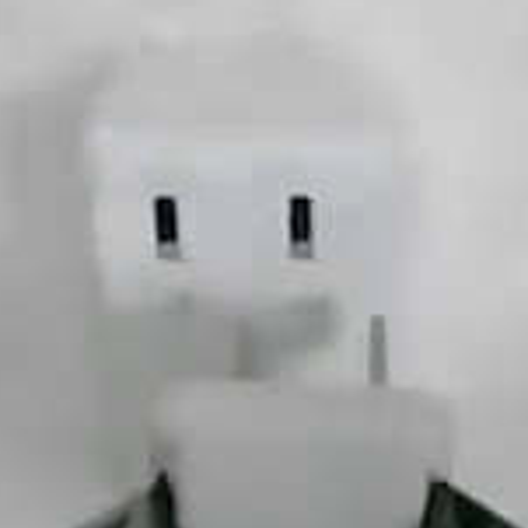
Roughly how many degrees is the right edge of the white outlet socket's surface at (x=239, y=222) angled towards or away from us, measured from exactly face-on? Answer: 3 degrees towards us
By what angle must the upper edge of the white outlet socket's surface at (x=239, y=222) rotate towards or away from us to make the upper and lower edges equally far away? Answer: turn it 26 degrees away from us
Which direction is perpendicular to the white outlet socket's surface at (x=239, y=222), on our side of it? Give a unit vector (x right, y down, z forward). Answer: [-0.03, 0.46, -0.89]
